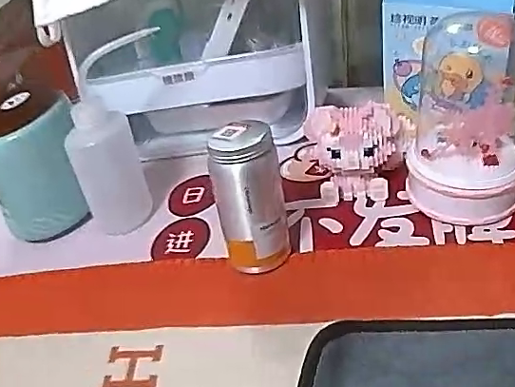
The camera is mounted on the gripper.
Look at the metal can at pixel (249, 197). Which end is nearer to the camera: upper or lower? Upper.
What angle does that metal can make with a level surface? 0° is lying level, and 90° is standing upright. 81°.
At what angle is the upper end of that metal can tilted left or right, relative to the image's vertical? Left by 9°.
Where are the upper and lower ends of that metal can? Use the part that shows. (238, 122) and (263, 273)
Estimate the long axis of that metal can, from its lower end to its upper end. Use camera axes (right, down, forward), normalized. [-0.16, -0.88, -0.45]
